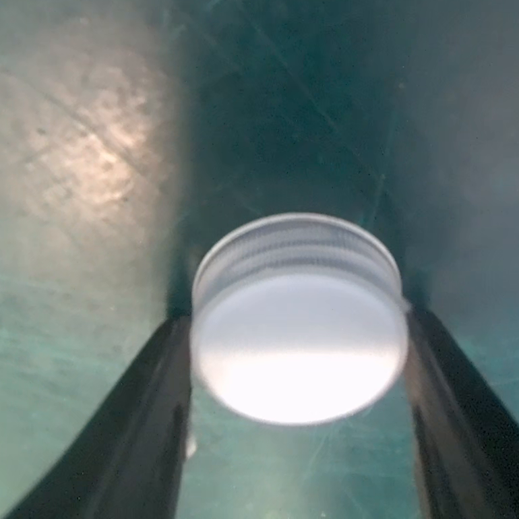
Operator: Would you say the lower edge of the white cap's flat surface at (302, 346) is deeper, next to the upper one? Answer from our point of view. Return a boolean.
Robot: True
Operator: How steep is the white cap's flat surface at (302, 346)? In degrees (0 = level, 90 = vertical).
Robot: 9°
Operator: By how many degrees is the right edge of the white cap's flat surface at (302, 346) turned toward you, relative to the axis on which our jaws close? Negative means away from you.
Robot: -1
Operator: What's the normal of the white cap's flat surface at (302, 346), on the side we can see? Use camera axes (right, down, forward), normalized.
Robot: [-0.05, 0.61, -0.79]
